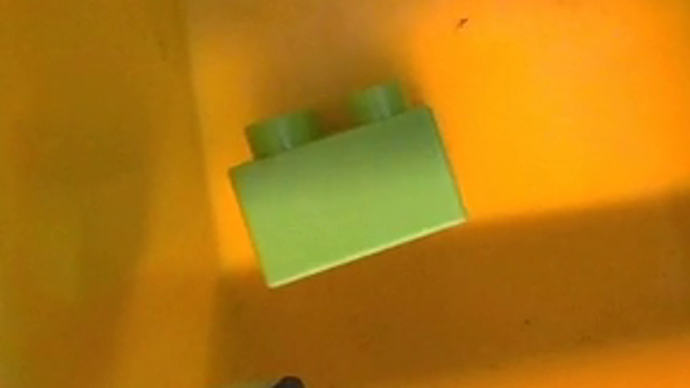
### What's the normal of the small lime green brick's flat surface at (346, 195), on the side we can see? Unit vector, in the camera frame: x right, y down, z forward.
x=-0.07, y=0.12, z=-0.99

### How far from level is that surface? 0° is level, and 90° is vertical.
2°

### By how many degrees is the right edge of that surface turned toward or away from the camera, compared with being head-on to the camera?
toward by 4°

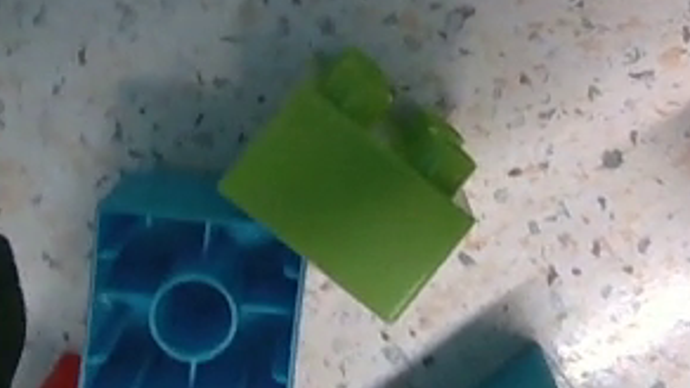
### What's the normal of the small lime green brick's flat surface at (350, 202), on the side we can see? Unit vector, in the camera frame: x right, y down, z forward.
x=0.03, y=0.26, z=-0.96

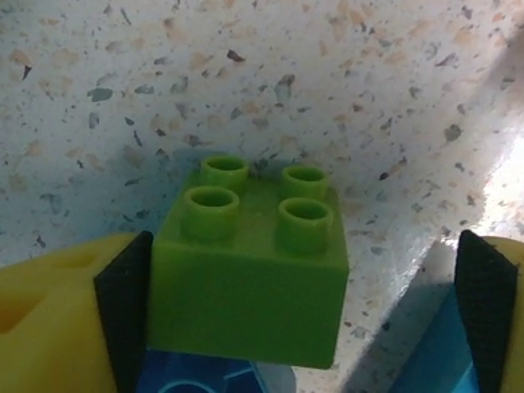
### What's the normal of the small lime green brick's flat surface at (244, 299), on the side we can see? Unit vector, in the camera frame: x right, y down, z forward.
x=-0.05, y=0.40, z=-0.92

